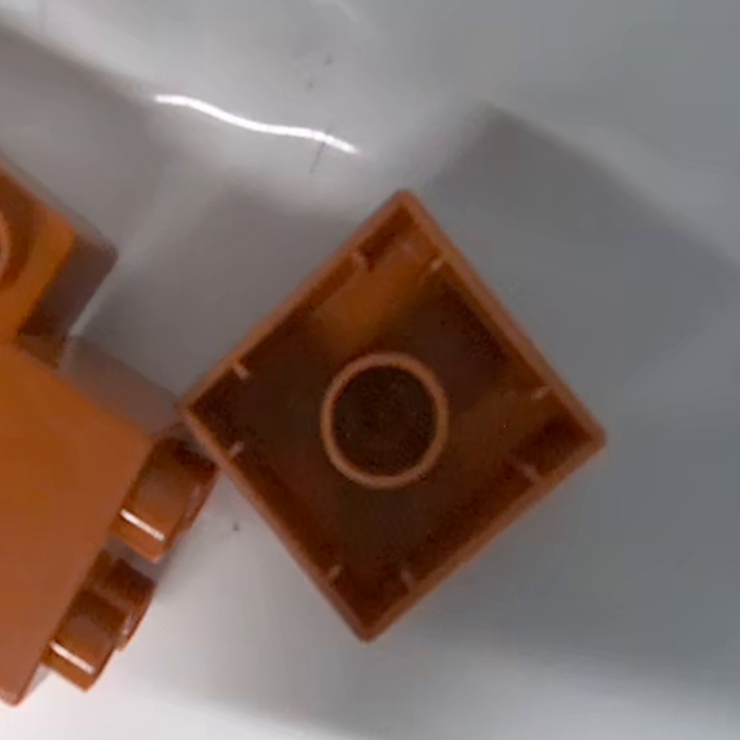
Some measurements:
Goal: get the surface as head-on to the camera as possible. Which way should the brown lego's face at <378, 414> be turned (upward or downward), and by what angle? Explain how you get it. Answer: Normal (right, down, forward): x=-0.02, y=-0.06, z=-1.00
Result: turn it 1° down
